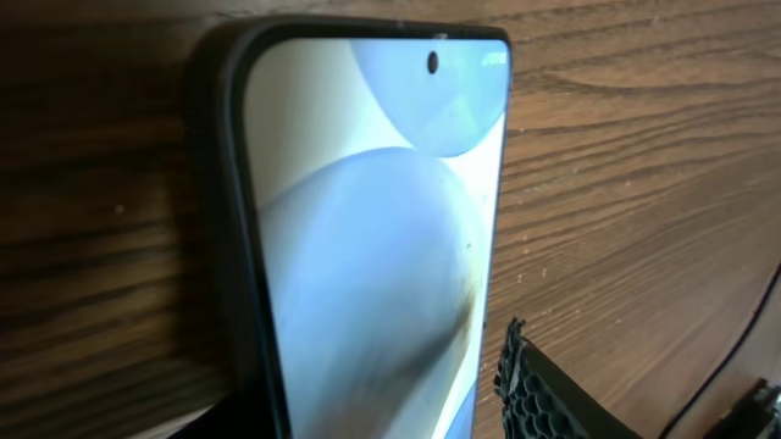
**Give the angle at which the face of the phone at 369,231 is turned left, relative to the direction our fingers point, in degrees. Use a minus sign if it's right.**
-40

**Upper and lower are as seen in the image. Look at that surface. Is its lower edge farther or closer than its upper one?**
farther

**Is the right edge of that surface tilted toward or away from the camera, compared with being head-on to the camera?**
away

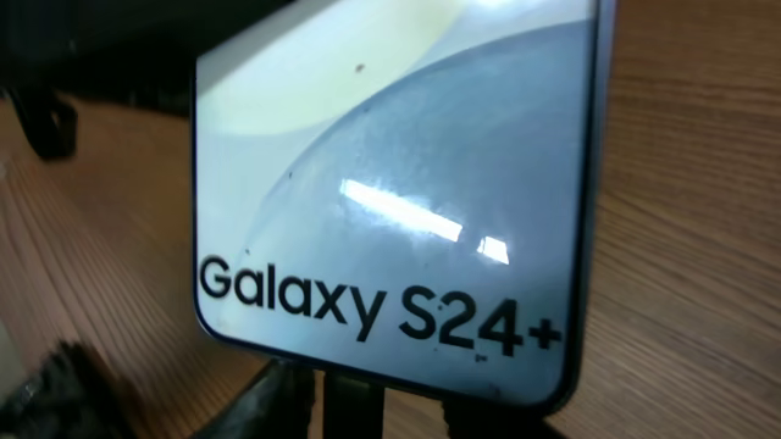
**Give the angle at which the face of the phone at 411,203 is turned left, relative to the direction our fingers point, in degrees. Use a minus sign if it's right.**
20

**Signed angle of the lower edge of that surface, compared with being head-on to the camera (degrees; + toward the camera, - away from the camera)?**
-3

